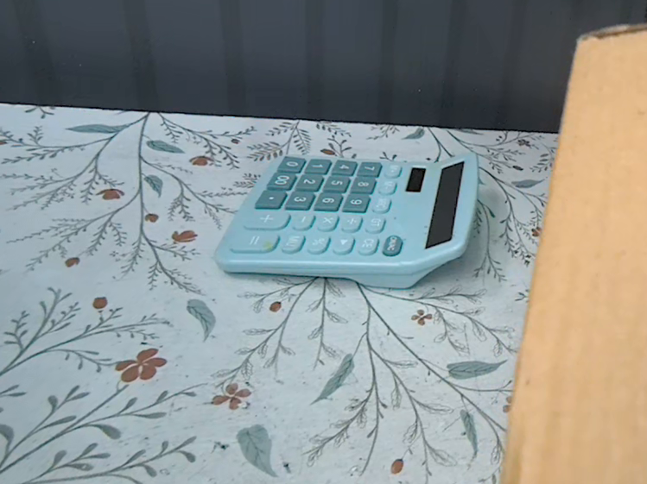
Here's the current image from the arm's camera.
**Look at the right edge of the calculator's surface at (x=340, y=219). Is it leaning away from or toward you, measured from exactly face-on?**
Toward me.

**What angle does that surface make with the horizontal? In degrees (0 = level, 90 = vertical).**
7°.

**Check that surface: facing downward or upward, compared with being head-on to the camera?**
Upward.

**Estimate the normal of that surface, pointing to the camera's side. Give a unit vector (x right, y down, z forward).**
[-0.13, -0.79, -0.60]

